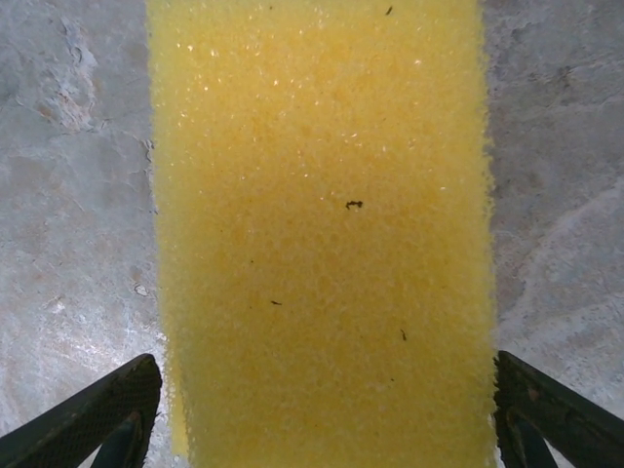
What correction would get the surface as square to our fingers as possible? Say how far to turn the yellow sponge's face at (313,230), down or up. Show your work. Normal (right, down, forward): x=-0.04, y=0.07, z=-1.00
Fingers: x=0.02, y=-0.44, z=0.90
Result: turn it down by 22°
